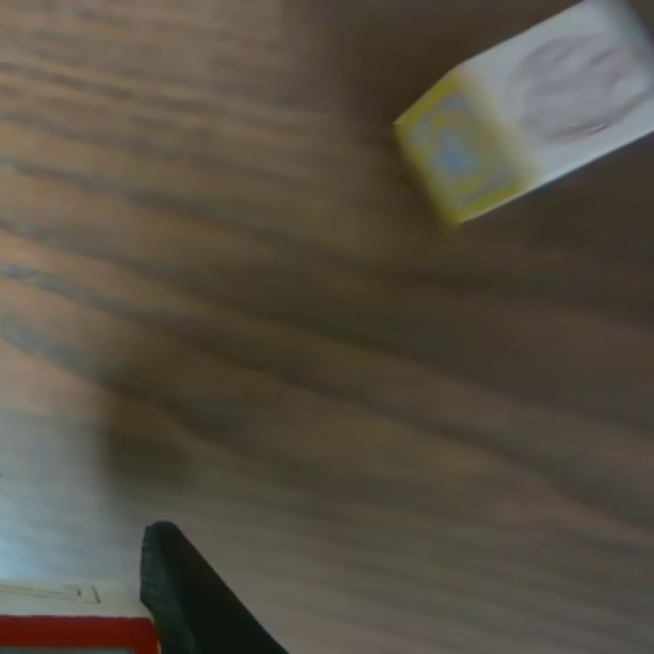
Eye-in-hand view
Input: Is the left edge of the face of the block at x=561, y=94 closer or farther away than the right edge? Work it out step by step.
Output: Normal (right, down, forward): (0.32, -0.11, -0.94)
Result: Closer.
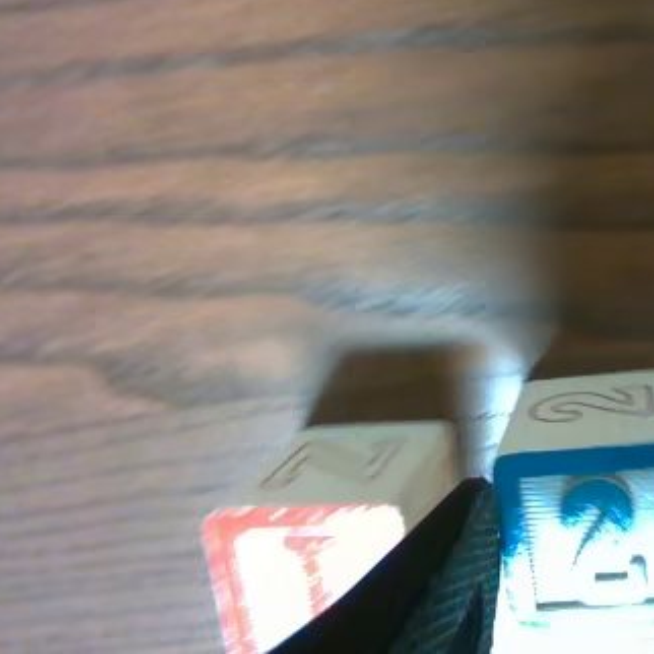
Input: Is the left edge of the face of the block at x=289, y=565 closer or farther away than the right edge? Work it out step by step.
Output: Normal (right, down, forward): (-0.39, 0.26, -0.89)
Result: Farther away.
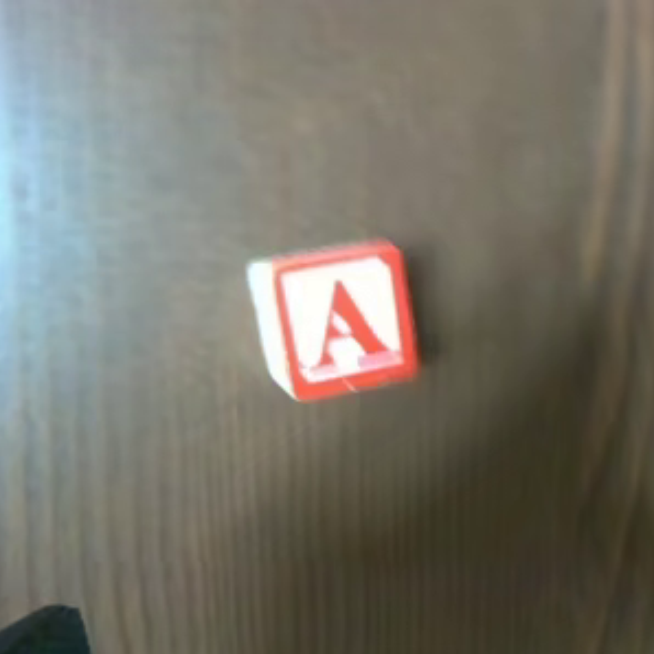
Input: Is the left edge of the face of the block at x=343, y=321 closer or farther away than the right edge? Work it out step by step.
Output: Normal (right, down, forward): (0.21, 0.07, -0.98)
Result: Closer.
